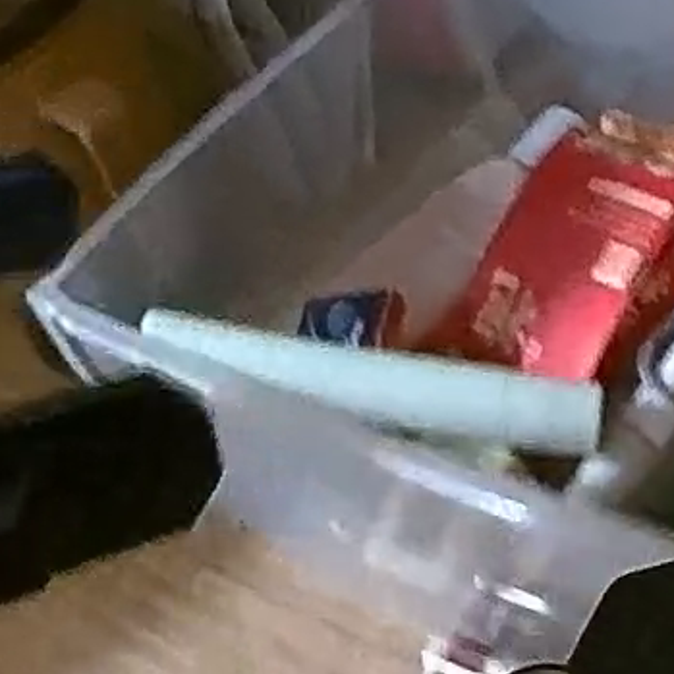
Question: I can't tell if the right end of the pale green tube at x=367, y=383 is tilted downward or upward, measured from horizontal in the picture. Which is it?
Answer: down

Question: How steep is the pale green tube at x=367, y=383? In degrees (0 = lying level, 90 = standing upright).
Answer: 31 degrees

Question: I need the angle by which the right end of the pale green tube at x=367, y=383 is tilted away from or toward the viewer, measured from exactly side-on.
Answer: 4 degrees toward

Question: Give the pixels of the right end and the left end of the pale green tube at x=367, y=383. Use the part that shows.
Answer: x=600, y=431 and x=139, y=325

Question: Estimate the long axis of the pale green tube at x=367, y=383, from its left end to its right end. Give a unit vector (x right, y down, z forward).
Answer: (0.97, 0.20, -0.09)

